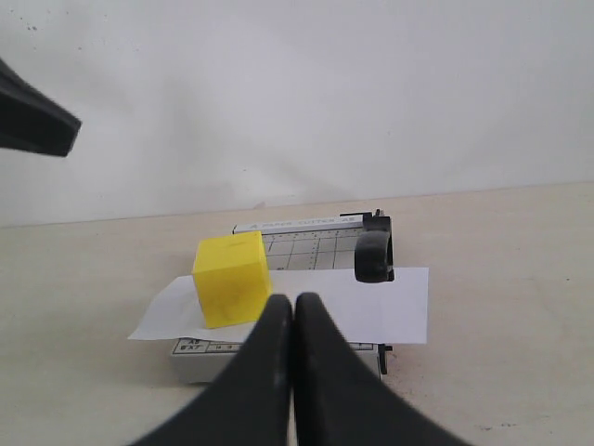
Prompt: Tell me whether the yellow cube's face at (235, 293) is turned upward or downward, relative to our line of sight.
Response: Downward

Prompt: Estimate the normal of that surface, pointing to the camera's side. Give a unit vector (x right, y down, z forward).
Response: (0.09, 0.46, -0.88)

